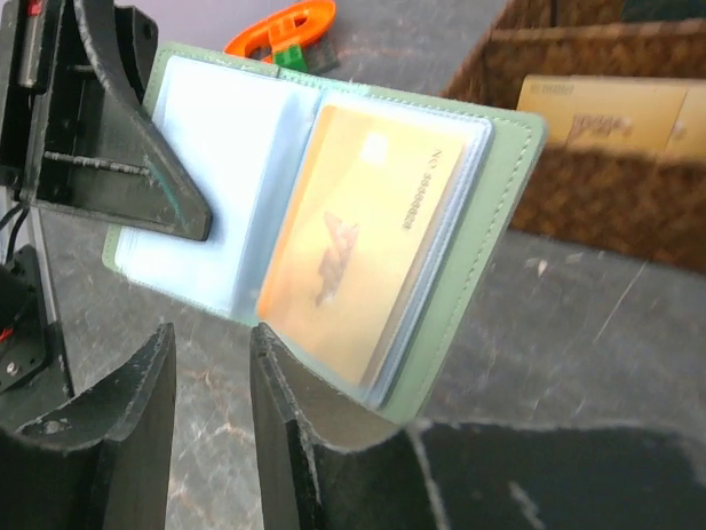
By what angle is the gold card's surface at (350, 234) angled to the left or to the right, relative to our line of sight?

30 degrees left

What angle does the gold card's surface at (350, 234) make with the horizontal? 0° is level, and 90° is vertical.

38 degrees

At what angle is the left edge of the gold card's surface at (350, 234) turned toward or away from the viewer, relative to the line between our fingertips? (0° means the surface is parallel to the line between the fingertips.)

45 degrees away

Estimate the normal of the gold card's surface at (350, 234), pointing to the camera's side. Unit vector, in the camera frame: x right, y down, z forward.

x=-0.49, y=0.00, z=-0.87

